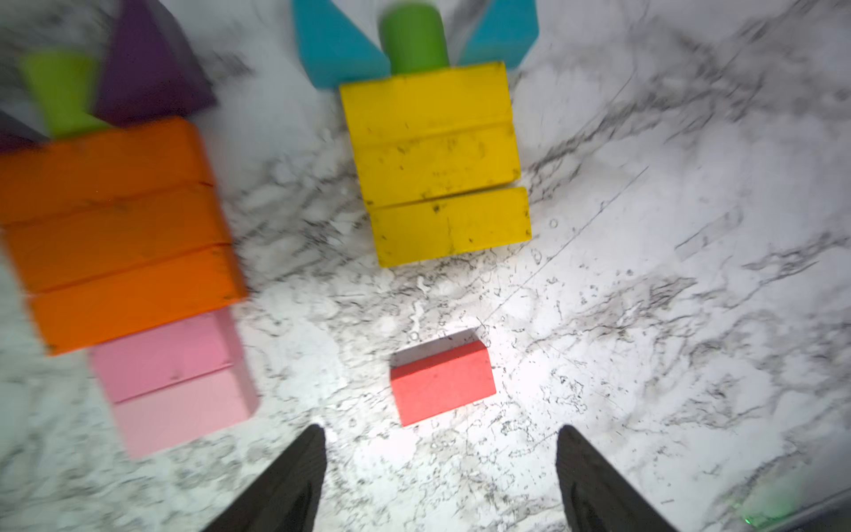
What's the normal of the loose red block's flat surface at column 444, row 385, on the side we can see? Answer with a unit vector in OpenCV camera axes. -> x=0.11, y=0.11, z=-0.99
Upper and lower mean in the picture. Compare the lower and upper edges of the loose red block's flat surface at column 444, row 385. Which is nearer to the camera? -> upper
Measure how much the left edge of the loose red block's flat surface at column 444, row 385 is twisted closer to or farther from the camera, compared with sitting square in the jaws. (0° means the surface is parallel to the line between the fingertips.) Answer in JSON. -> {"direction": "closer", "degrees": 8}
